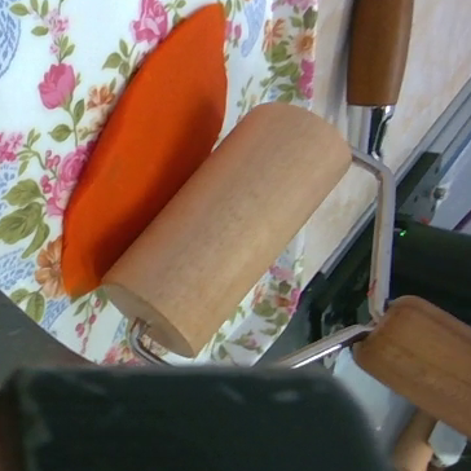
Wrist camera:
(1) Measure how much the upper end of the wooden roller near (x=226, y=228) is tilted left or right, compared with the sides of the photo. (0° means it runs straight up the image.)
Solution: right by 38 deg
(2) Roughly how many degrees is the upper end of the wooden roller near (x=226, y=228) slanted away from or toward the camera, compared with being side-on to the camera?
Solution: away by 20 deg
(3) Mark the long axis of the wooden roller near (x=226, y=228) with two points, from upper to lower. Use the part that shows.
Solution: (x=316, y=115) and (x=145, y=332)
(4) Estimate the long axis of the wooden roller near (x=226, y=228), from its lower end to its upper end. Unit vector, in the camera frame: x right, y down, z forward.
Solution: (0.55, -0.77, 0.32)
